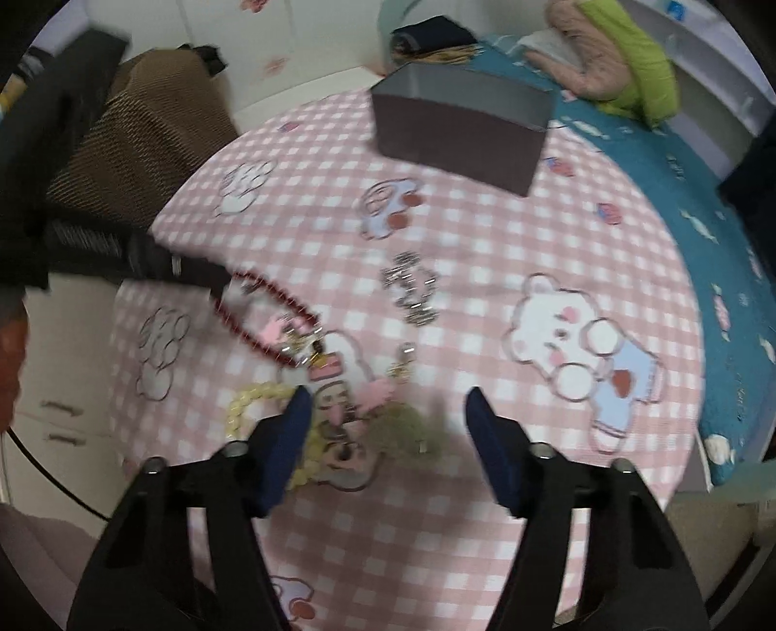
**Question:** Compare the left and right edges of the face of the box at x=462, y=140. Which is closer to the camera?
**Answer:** Right

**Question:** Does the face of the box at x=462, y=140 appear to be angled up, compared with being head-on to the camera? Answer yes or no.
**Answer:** No

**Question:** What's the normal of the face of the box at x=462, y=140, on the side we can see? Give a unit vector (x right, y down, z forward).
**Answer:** [-0.44, 0.84, -0.31]

